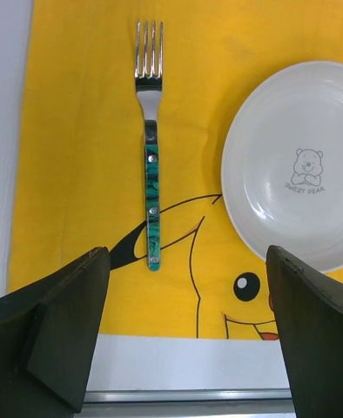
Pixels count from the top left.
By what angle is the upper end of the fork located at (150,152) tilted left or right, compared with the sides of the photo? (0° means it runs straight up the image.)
left by 2°
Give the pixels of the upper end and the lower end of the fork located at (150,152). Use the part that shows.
(146,21) and (155,270)
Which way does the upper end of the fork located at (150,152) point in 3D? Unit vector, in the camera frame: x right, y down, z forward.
[-0.03, -0.99, -0.10]
